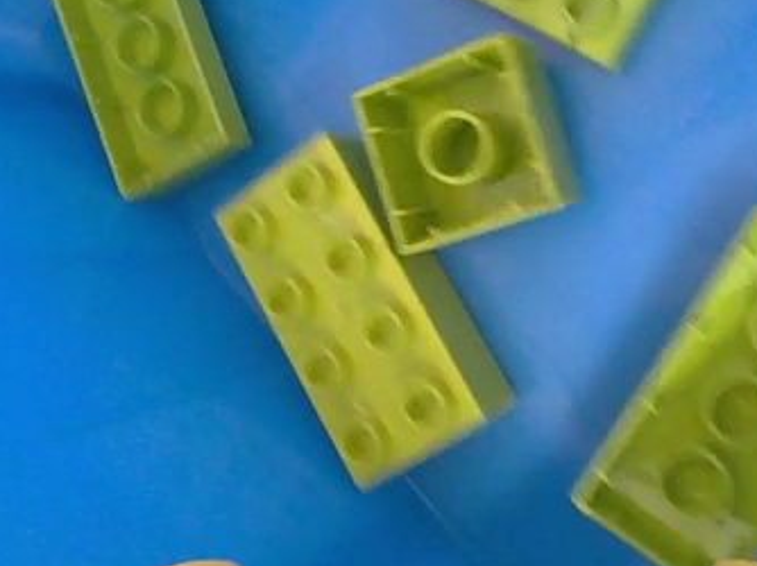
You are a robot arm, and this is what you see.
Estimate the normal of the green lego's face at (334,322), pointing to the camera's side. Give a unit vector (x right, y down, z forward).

[-0.43, 0.09, -0.90]

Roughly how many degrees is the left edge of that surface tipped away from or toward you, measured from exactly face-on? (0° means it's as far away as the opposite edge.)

28° away from me.

